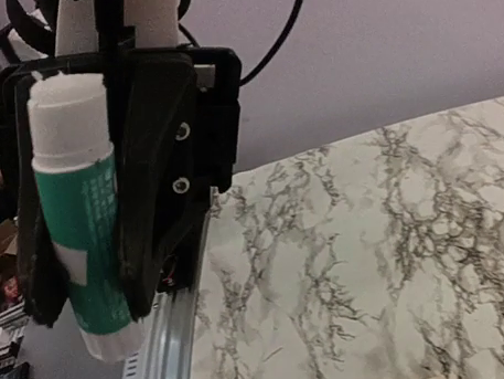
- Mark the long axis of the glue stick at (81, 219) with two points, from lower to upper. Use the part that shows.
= (114, 361) and (70, 72)
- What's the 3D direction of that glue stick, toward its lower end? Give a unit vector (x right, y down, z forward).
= x=-0.08, y=0.91, z=0.41
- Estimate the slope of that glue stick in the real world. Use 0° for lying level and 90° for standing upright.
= 59°
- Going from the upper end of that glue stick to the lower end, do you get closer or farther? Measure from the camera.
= farther
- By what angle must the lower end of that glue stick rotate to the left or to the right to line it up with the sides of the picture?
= turn it left by 9°
